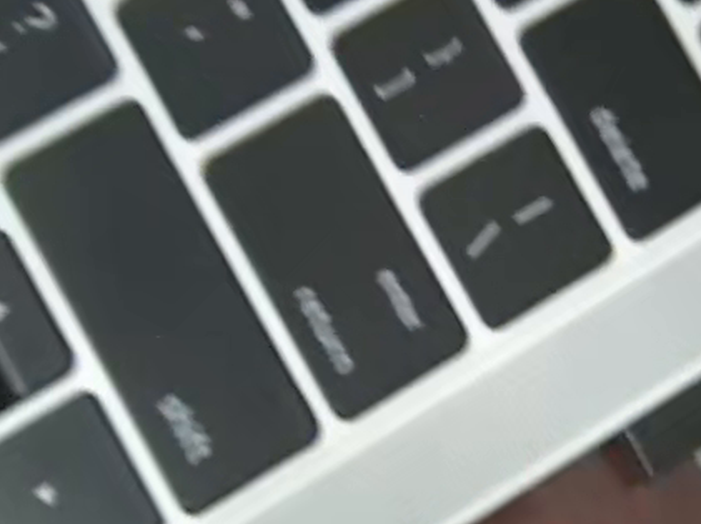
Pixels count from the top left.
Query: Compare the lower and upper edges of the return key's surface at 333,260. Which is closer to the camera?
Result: The lower edge.
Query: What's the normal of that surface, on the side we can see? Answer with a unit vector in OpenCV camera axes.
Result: (-0.08, -0.24, -0.97)
